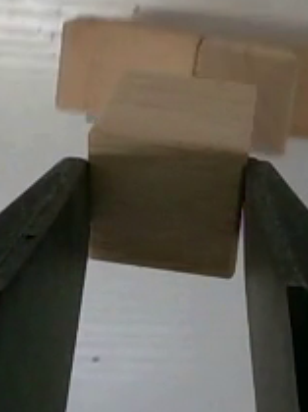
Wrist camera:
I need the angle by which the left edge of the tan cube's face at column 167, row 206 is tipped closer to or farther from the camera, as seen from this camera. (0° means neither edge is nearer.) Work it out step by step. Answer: Normal (right, down, forward): x=-0.12, y=0.41, z=-0.91
Result: Farther from the camera by 7°.
